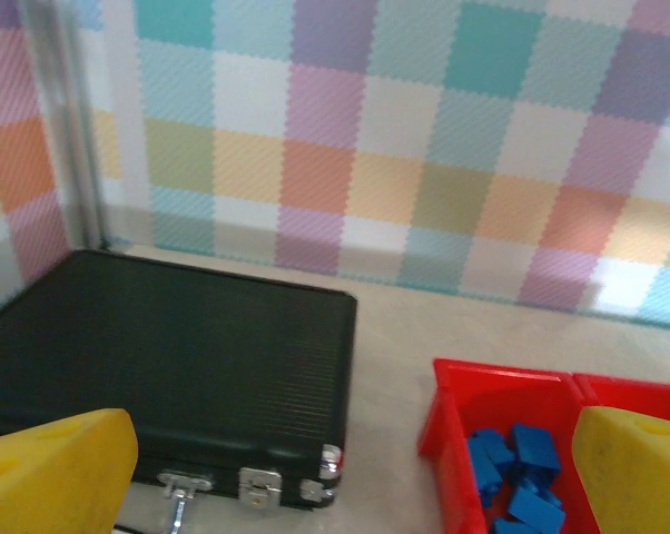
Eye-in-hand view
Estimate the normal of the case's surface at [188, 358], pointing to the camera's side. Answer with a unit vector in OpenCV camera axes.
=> x=0.14, y=-0.85, z=-0.51
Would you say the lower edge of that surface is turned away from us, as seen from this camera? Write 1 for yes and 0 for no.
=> 0
